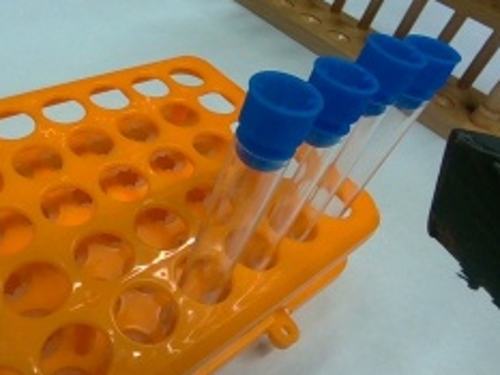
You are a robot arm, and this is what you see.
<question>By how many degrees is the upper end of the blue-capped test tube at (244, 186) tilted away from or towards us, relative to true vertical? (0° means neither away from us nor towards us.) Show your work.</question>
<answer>Ends: upper (292, 76); lower (195, 299)
Axis, lower to upper (right, down, forward): [0.30, -0.66, -0.69]
Up: [0.32, -0.66, -0.68]
Result: Towards by 1 degree</answer>
